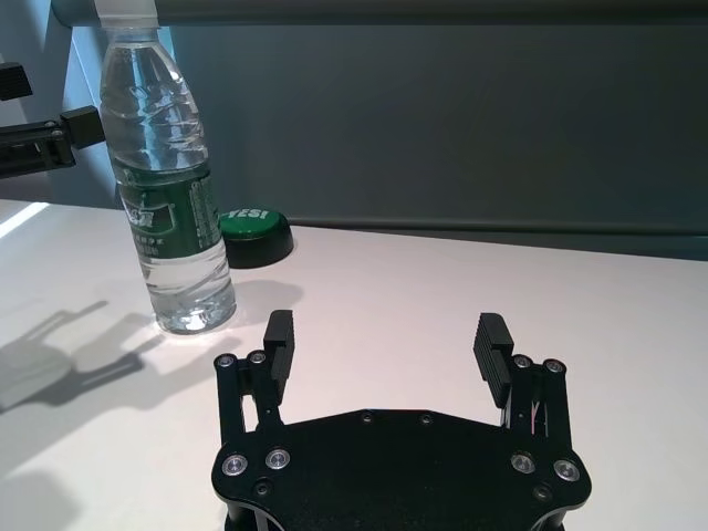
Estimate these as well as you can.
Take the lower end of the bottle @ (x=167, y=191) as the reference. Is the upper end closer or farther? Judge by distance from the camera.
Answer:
closer
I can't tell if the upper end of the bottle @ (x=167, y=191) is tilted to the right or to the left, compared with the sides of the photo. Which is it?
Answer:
left
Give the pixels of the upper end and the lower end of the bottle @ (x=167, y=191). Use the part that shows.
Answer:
(x=130, y=28) and (x=199, y=331)
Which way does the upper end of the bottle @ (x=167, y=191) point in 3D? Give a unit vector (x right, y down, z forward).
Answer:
(-0.03, -0.89, -0.45)
